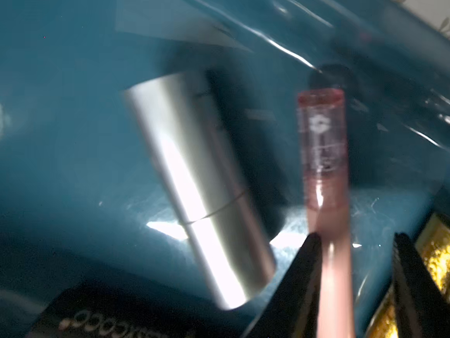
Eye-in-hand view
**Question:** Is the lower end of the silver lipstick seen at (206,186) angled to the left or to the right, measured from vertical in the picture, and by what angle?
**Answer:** 22 degrees right

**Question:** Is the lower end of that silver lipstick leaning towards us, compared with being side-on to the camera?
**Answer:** no

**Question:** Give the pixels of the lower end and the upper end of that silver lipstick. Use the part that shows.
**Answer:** (251,299) and (162,76)

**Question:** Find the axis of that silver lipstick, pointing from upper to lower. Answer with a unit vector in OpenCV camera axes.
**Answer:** [0.37, 0.89, 0.27]

